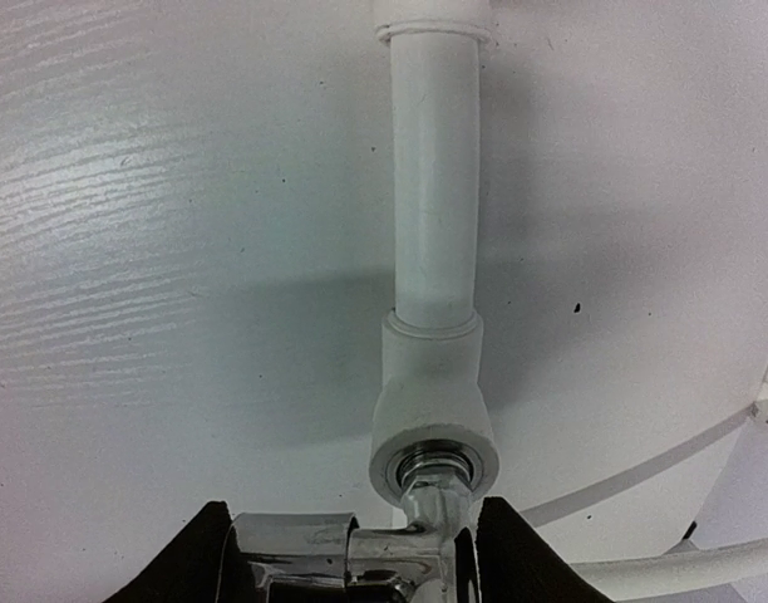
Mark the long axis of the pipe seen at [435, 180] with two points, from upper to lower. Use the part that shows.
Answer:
[433, 31] and [432, 328]
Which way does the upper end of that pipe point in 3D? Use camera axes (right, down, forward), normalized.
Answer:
(-0.01, -0.92, -0.39)
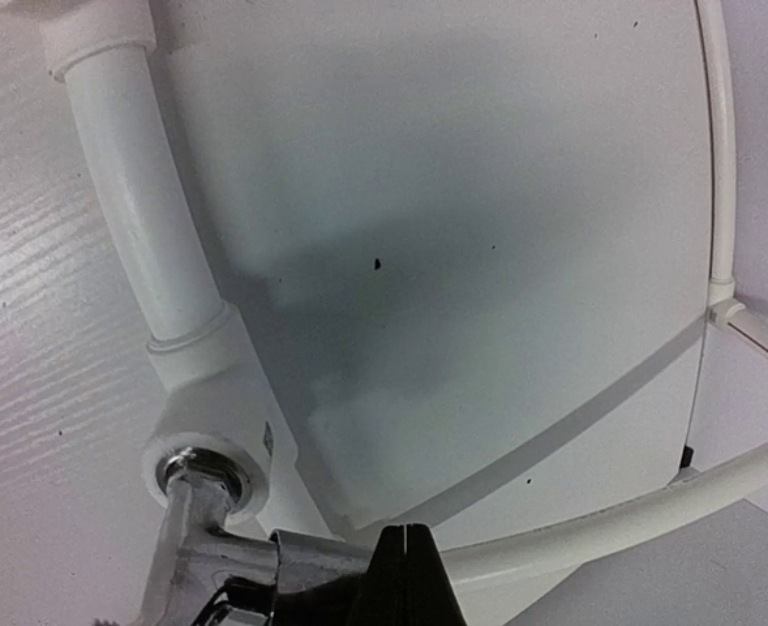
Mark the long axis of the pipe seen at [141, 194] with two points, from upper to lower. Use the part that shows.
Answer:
[103, 51] and [194, 332]
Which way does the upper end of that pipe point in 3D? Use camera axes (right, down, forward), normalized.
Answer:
(-0.23, -0.88, -0.41)
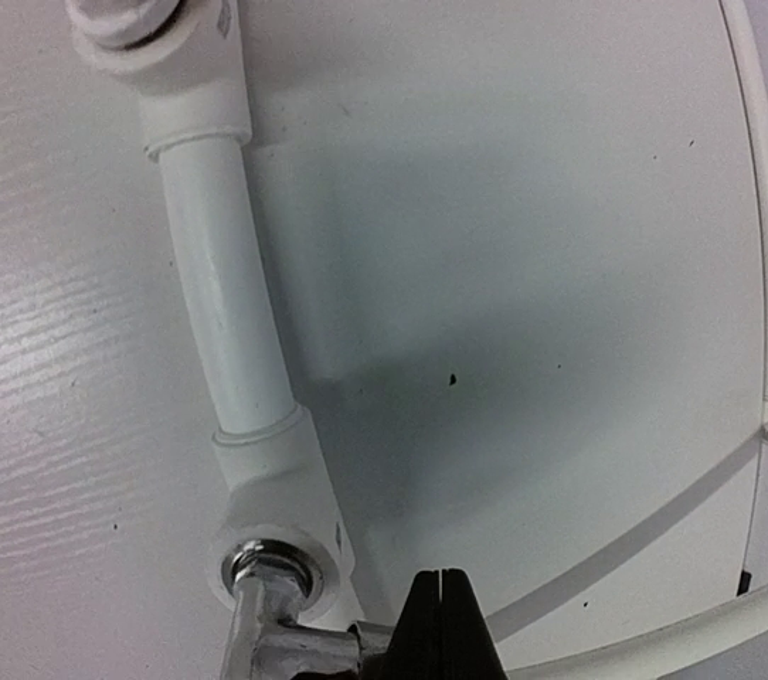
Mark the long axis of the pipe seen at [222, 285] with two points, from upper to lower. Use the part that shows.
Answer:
[197, 139] and [259, 429]
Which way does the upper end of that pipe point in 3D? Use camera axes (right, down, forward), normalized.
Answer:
(-0.18, -0.96, -0.22)
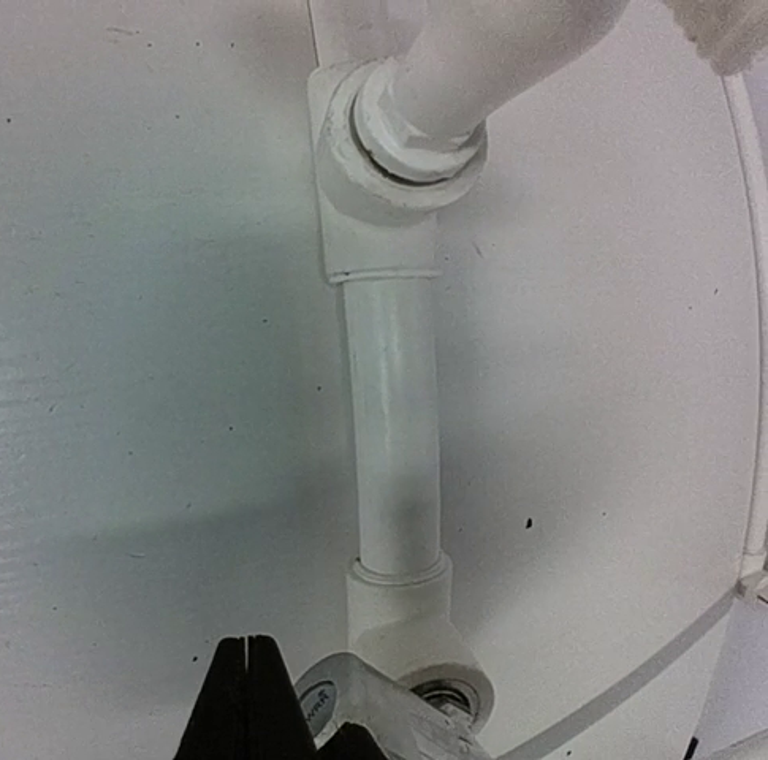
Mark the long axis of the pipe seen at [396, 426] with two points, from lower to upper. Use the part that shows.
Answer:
[404, 576] and [382, 277]
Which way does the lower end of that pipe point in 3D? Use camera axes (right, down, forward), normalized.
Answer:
(0.09, 0.99, 0.12)
